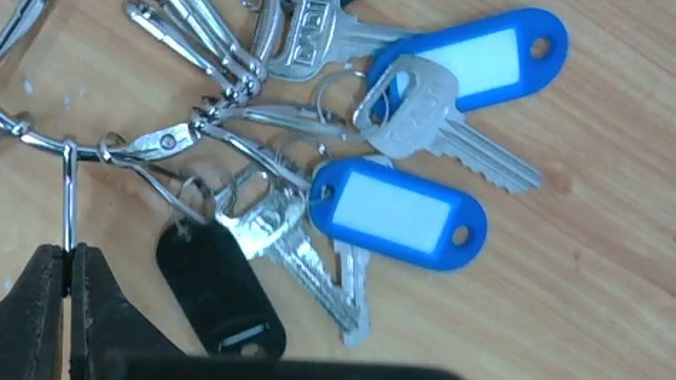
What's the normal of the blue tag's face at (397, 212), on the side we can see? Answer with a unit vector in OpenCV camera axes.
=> x=0.40, y=0.15, z=-0.91
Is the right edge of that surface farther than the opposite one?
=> yes
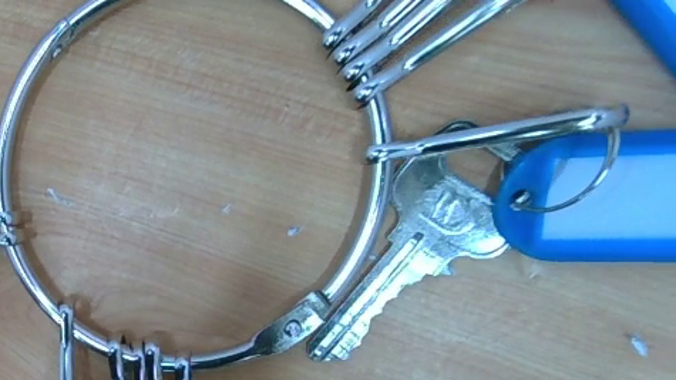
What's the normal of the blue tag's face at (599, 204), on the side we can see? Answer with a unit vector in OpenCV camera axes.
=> x=0.07, y=-0.04, z=-1.00
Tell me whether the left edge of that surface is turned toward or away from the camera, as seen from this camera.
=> toward the camera
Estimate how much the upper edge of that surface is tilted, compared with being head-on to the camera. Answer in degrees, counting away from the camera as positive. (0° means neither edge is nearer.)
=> 0
